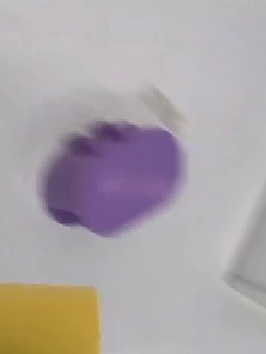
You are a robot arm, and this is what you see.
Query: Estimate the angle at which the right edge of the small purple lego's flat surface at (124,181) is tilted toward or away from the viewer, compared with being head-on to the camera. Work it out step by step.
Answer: Normal (right, down, forward): x=0.60, y=0.09, z=-0.79
Result: away from the viewer by 36°
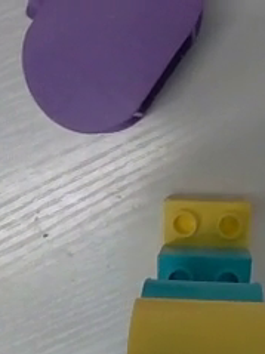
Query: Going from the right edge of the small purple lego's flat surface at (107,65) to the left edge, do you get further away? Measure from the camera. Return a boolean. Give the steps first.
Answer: Normal (right, down, forward): x=-0.11, y=0.10, z=-0.99
Result: true
